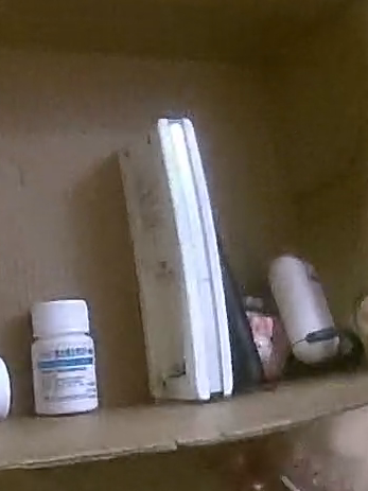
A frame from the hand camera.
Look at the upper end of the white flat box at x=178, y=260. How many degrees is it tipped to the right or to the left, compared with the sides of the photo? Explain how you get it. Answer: Ends: upper x=154, y=119; lower x=191, y=403
Result: 7° to the left
